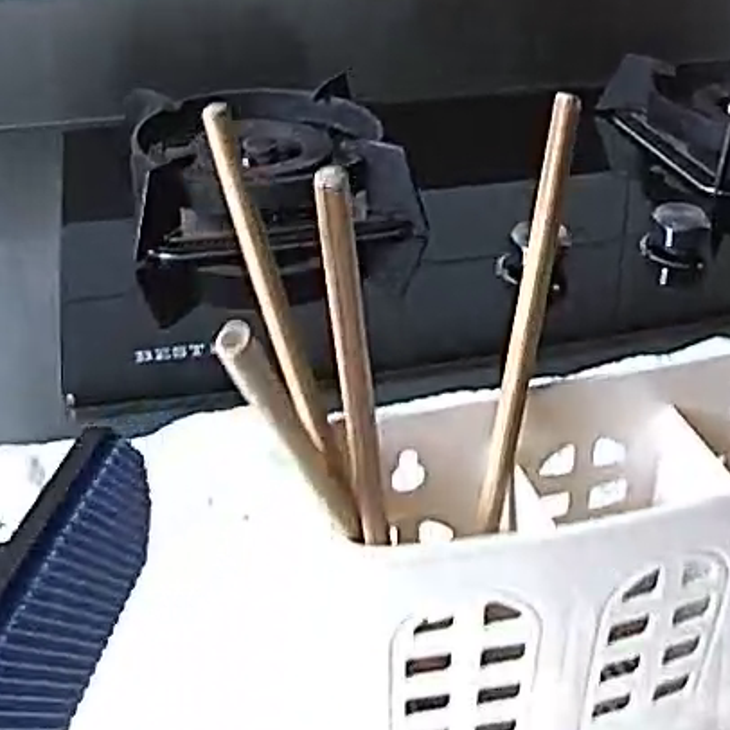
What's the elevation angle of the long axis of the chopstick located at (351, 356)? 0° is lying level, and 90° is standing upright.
79°

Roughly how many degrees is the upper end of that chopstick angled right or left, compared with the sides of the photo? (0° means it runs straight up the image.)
left by 6°

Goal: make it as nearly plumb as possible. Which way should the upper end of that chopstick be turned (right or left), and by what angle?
turn it right by 4°

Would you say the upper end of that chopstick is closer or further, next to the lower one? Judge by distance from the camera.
closer

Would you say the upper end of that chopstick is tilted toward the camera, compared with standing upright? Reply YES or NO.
YES

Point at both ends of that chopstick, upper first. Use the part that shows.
(331, 165) and (374, 546)

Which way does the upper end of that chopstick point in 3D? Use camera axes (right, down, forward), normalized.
x=-0.07, y=-0.74, z=-0.67

